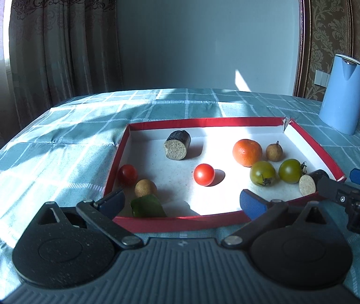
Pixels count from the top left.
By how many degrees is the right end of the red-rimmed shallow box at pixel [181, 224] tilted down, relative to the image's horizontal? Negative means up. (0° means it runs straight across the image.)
-4
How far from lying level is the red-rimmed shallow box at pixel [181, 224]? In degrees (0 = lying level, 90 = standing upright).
0 degrees
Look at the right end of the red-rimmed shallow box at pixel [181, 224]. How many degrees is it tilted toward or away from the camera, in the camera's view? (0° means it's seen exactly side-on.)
3 degrees away
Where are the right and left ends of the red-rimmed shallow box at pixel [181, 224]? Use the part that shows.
[249, 215] and [113, 225]
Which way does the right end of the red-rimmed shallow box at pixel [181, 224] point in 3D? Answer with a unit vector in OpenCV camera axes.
(1.00, -0.05, 0.06)
